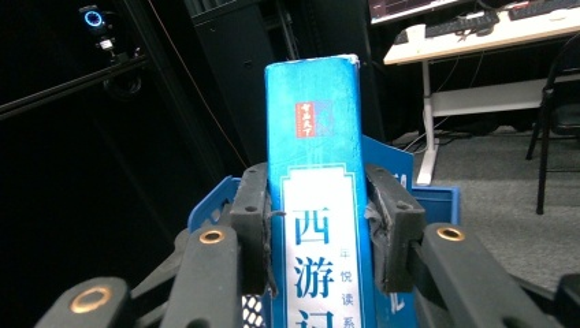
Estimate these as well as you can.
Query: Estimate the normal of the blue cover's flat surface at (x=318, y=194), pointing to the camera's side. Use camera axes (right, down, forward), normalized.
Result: [-0.12, -0.17, -0.98]
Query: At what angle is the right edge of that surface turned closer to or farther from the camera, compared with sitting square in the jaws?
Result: Closer to the camera by 7°.
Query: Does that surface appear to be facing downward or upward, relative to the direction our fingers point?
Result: Upward.
